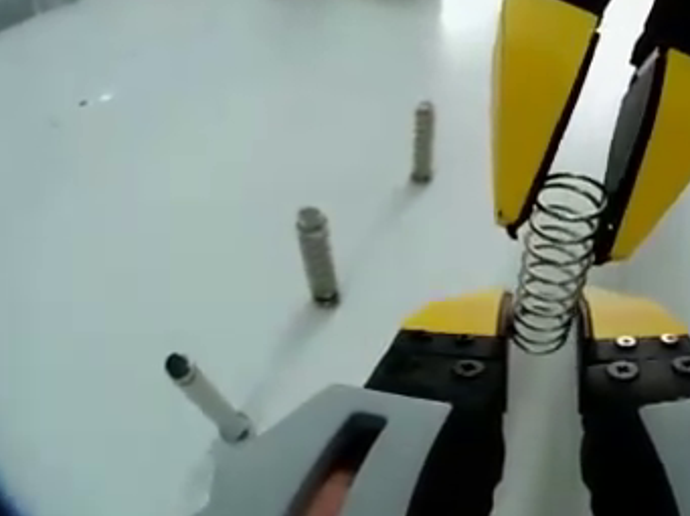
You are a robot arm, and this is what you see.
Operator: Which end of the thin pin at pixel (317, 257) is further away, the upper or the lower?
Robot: lower
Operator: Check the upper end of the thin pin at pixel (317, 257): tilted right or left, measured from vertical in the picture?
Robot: left
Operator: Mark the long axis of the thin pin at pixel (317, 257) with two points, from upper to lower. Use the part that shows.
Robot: (308, 207) and (328, 306)
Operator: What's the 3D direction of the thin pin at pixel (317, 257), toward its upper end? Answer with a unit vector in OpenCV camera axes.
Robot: [-0.07, -0.68, -0.73]
